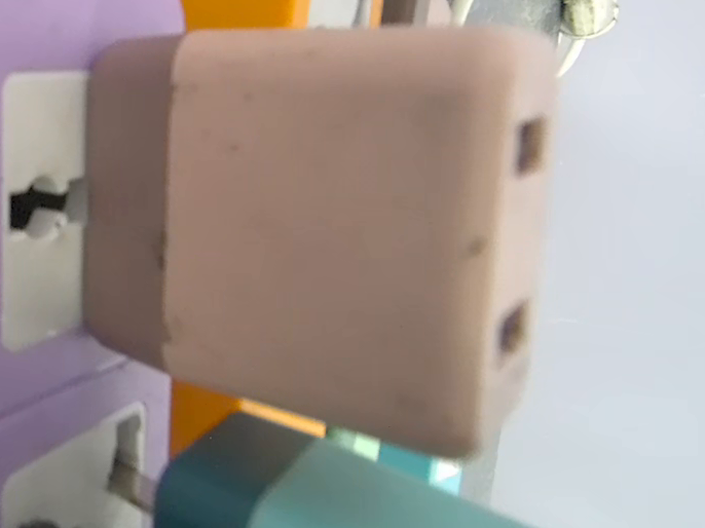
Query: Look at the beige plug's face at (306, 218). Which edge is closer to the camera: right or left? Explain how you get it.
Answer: Normal (right, down, forward): [-0.24, 0.17, -0.96]
Result: The right edge.
